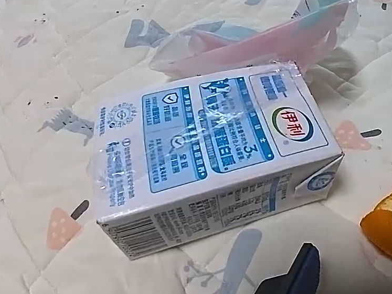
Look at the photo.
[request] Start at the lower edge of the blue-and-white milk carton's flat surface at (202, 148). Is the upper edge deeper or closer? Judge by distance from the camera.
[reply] deeper
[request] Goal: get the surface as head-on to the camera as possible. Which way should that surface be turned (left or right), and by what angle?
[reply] turn it right by 7°
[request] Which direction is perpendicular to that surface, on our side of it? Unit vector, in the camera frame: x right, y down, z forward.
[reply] x=-0.12, y=-0.59, z=-0.80
